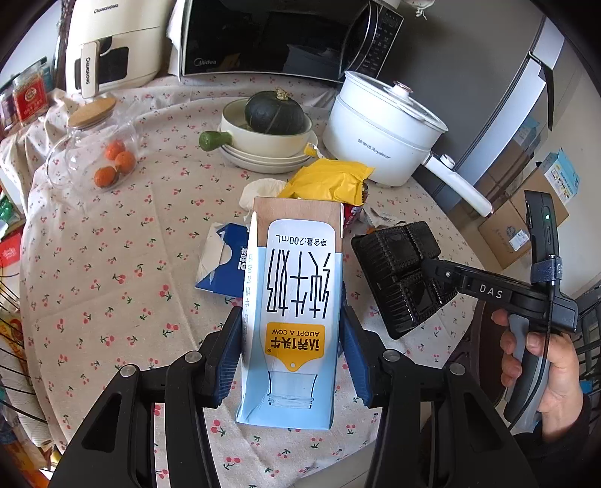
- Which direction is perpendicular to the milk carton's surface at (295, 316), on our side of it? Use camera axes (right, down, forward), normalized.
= [0.04, -0.30, -0.95]
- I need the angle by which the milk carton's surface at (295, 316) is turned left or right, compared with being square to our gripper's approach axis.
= 0 degrees
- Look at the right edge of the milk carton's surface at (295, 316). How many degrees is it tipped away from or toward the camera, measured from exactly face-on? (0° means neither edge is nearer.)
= 1 degree away
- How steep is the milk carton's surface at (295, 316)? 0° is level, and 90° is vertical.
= 22 degrees
